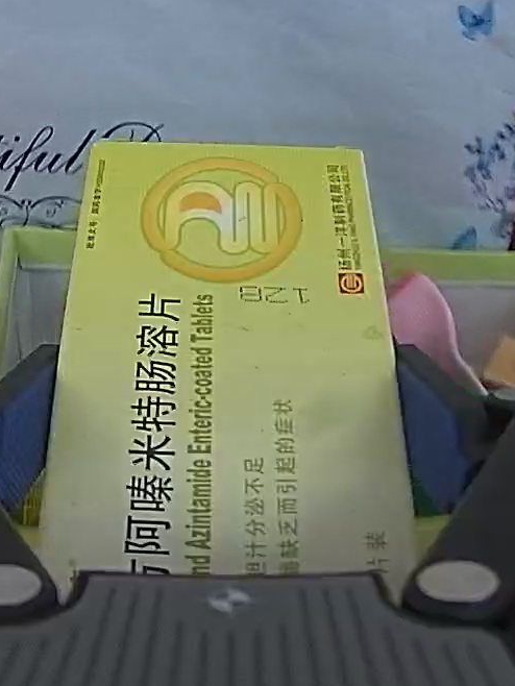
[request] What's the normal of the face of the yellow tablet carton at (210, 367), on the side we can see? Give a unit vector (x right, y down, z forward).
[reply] (0.08, -0.49, -0.87)
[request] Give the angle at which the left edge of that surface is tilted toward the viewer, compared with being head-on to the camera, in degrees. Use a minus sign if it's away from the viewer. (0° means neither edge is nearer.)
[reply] 2
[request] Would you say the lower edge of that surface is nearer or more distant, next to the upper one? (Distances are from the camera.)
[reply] nearer
